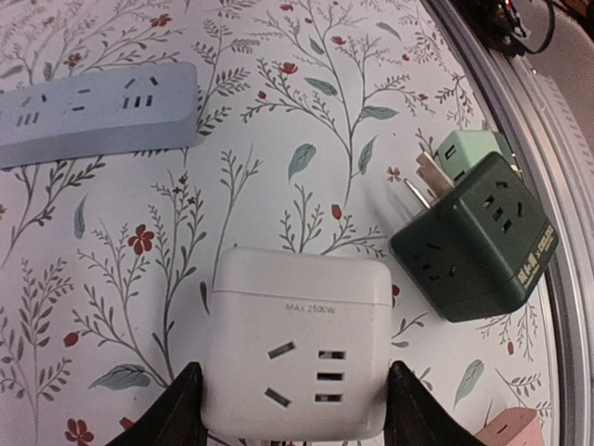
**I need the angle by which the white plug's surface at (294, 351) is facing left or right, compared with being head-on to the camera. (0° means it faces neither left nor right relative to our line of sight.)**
6 degrees right.

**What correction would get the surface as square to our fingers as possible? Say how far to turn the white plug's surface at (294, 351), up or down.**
Turn it 44 degrees down.

